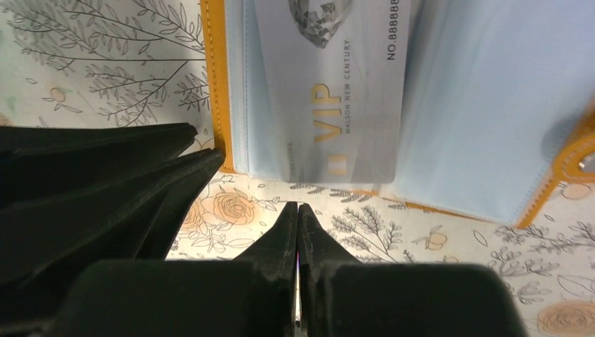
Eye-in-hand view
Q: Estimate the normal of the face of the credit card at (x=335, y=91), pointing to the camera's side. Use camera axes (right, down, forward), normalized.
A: (-0.15, 0.56, -0.82)
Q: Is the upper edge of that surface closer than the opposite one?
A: yes
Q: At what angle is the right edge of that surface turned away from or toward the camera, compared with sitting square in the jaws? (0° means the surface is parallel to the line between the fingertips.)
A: 8° toward
